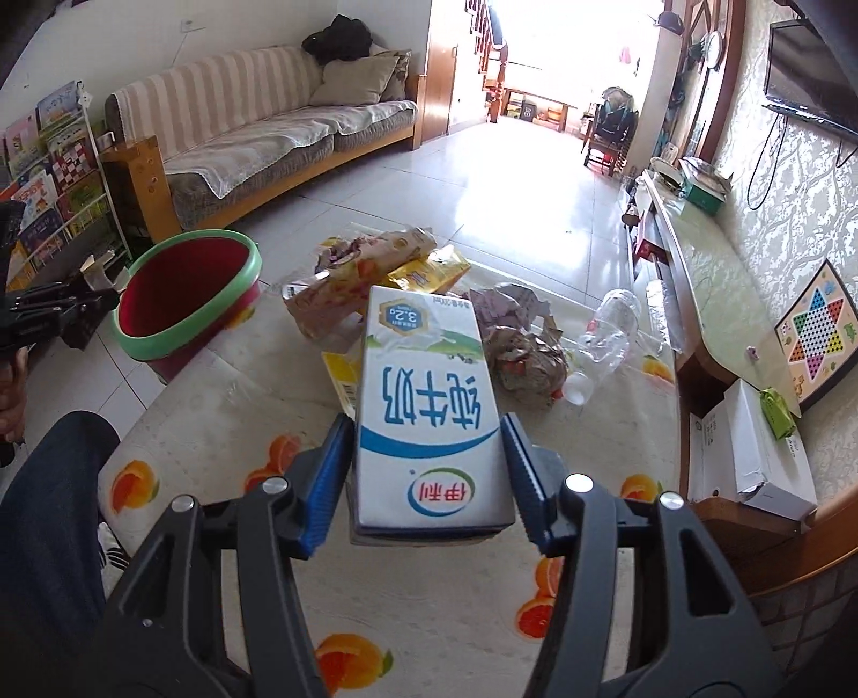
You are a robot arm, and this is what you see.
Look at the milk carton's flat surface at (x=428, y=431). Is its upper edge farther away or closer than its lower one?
farther away
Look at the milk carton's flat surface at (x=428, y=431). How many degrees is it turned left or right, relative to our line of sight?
13 degrees right
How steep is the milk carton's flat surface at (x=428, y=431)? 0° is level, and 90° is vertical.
6 degrees
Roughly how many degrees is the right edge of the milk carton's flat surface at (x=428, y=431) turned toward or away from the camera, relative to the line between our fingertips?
11 degrees away from the camera
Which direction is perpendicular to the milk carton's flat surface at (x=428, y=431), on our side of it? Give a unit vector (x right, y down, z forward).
[0.20, -0.62, -0.76]
